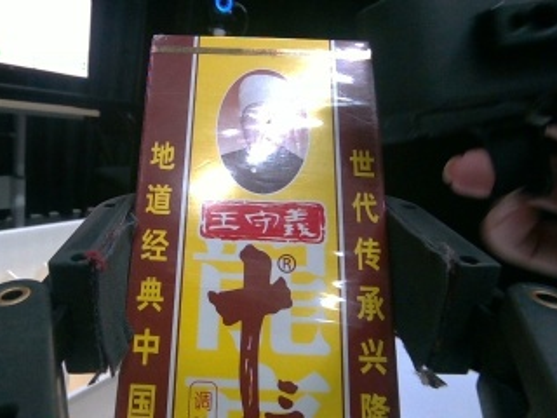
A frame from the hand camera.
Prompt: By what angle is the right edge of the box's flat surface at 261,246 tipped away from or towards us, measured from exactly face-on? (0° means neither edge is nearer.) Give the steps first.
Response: Normal (right, down, forward): [0.11, -0.26, -0.96]
Result: Away by 4°.

